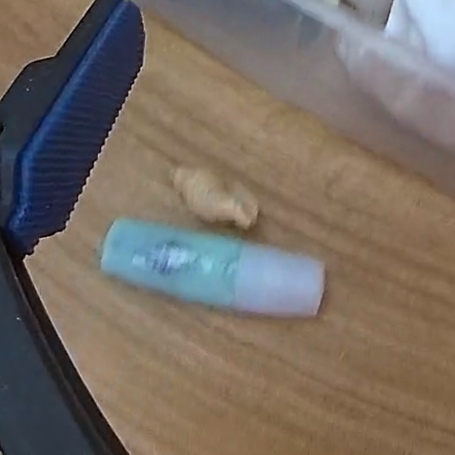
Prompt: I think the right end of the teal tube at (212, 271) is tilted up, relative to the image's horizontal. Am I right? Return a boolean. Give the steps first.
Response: Ends: right (324, 292); left (102, 240)
Result: false

